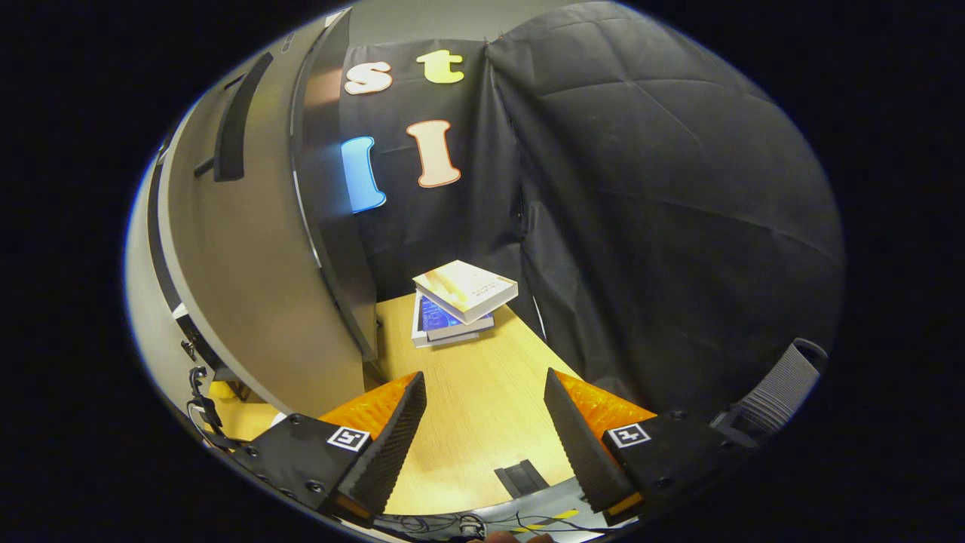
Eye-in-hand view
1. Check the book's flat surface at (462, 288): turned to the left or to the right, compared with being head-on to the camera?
To the left.
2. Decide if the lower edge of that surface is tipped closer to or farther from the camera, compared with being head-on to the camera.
Closer to the camera.
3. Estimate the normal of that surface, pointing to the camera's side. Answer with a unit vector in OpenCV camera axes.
[-0.19, -0.86, -0.47]
